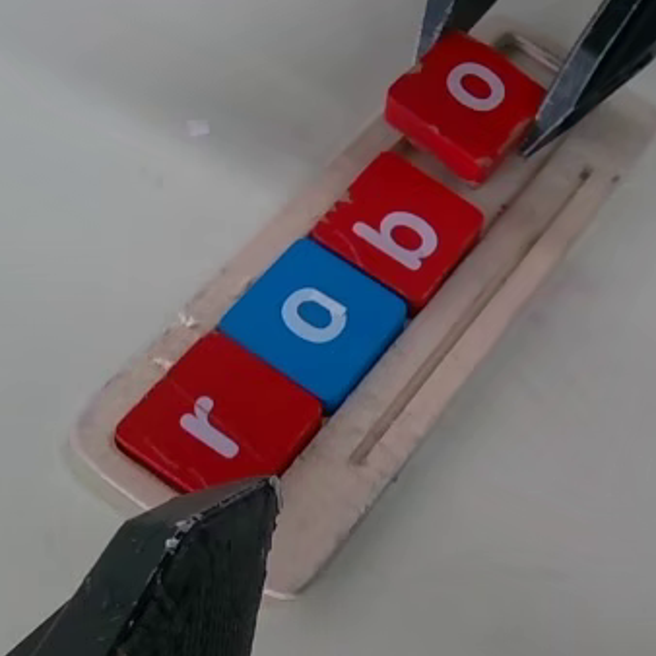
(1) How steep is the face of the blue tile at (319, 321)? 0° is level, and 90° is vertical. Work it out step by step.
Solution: Normal (right, down, forward): (0.04, -0.48, -0.88)
Up: (0.02, -0.47, -0.88)
Result: 1 degree
